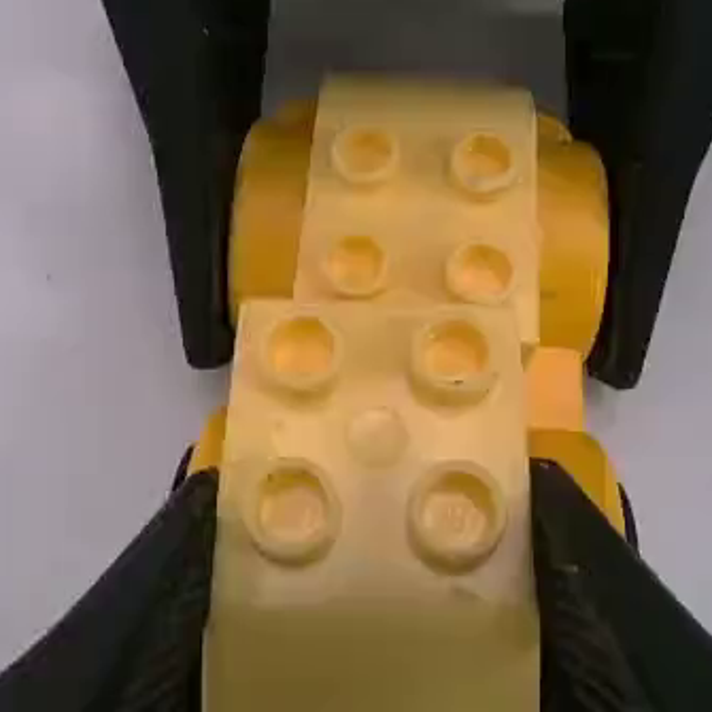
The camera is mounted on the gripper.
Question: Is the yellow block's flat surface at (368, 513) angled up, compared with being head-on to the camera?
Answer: Yes.

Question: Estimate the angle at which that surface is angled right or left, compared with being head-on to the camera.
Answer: 1° left.

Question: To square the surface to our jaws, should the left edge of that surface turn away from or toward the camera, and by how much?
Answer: Turn it 1° toward the camera.

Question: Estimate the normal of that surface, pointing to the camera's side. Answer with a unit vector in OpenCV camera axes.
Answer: (-0.03, -0.38, -0.92)

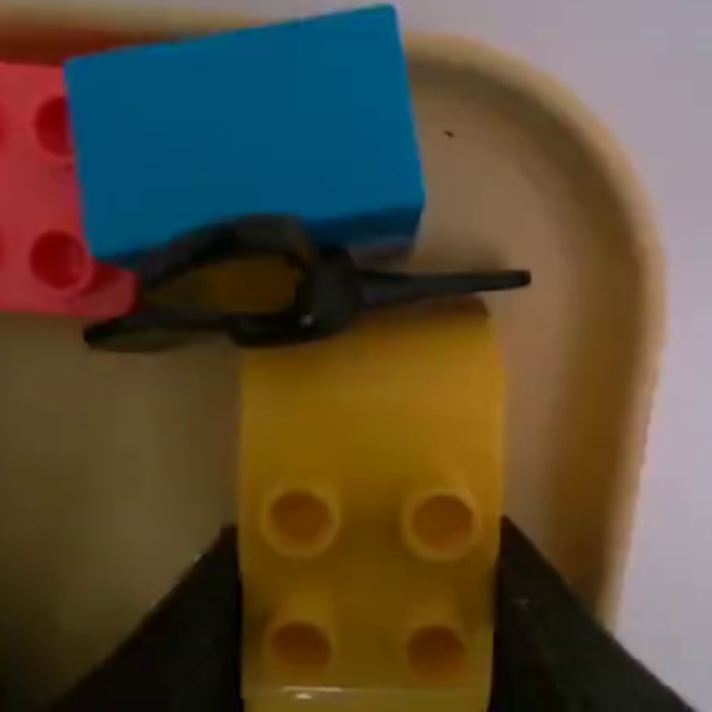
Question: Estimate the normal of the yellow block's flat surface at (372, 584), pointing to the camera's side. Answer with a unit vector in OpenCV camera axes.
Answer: (-0.01, 0.10, -0.99)

